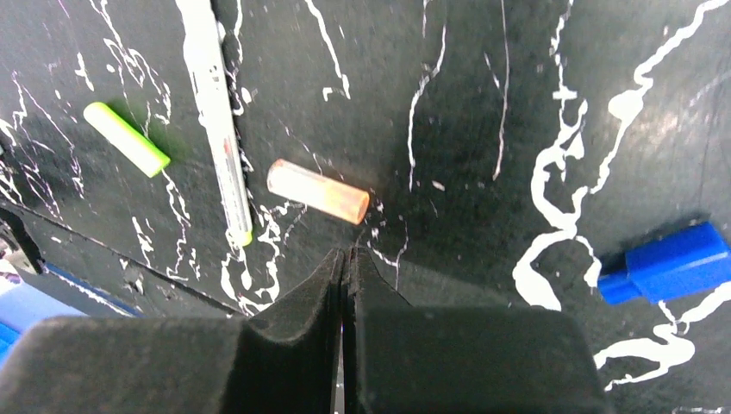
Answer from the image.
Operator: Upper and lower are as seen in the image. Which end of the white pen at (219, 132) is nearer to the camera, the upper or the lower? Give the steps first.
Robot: Ends: lower (244, 247); upper (191, 0)
Axis, upper to lower (right, down, forward): (-0.01, 0.84, 0.55)
Result: The upper end.
